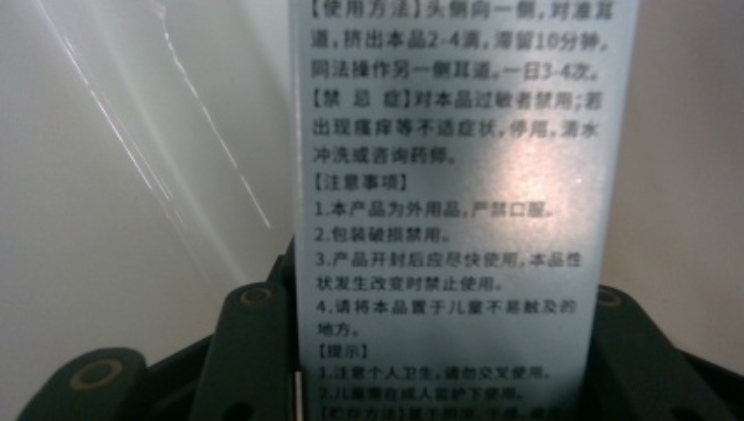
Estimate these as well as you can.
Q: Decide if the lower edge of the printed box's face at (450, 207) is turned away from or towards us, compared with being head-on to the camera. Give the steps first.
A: Normal (right, down, forward): [0.01, 0.22, -0.97]
Result: away from us
